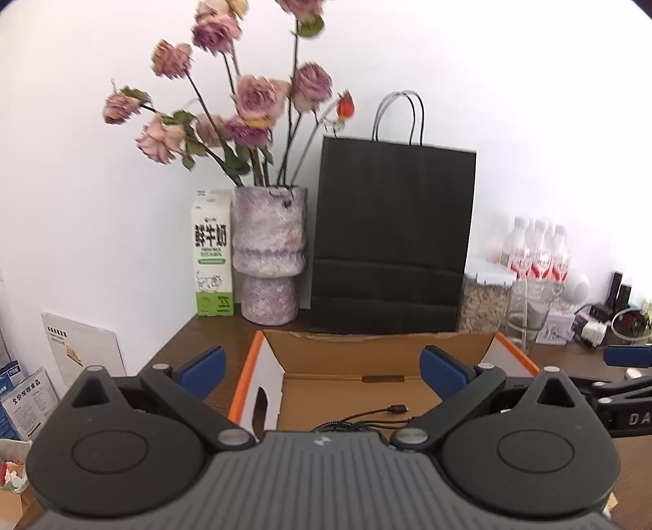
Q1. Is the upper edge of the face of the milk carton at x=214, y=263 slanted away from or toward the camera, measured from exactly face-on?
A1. toward the camera

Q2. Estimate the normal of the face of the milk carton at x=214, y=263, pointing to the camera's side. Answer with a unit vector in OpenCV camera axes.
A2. x=0.17, y=0.26, z=-0.95

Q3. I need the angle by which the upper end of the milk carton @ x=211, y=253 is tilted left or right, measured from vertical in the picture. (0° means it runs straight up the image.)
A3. 3° left

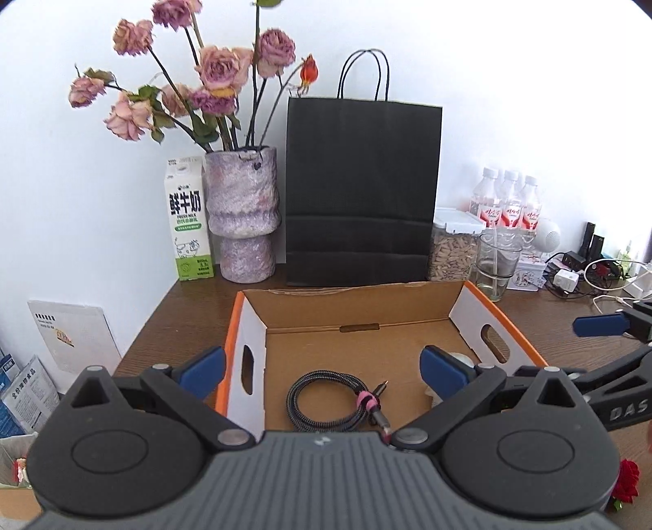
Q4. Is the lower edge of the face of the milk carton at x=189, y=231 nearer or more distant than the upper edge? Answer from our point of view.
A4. more distant

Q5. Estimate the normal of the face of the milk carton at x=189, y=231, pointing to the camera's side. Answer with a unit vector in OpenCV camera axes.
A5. x=0.27, y=0.40, z=-0.88

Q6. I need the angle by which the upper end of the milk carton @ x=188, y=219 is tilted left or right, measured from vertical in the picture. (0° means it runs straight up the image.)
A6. 8° left

